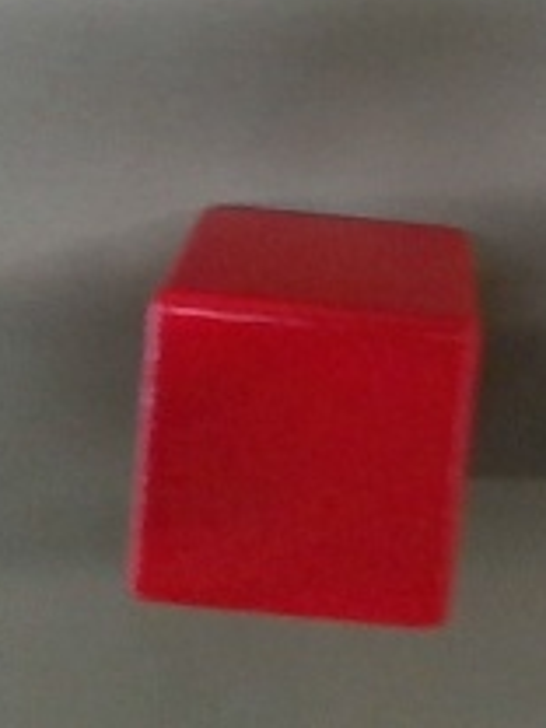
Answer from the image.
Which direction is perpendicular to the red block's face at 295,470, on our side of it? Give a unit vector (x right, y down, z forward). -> [-0.09, 0.36, -0.93]
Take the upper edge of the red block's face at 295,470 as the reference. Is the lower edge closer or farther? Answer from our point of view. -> farther
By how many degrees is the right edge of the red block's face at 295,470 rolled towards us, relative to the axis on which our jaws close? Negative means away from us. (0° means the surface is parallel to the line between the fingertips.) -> 1
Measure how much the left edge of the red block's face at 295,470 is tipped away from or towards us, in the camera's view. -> 5 degrees away
